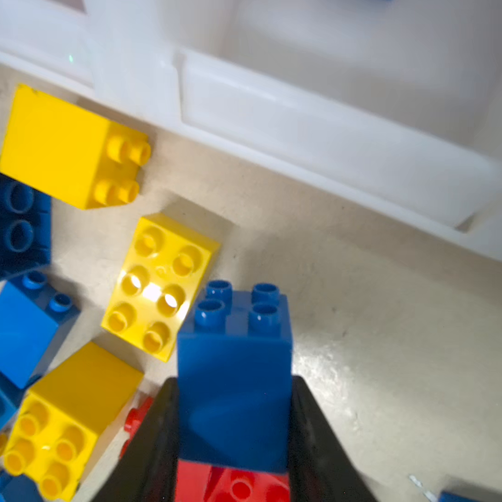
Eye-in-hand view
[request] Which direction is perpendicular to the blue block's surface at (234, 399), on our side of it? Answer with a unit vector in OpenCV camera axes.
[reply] (-0.05, 0.19, -0.98)
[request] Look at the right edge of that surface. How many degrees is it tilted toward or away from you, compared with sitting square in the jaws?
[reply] 7° toward
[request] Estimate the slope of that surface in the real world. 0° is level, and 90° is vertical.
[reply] 4°
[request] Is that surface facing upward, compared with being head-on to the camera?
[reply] No
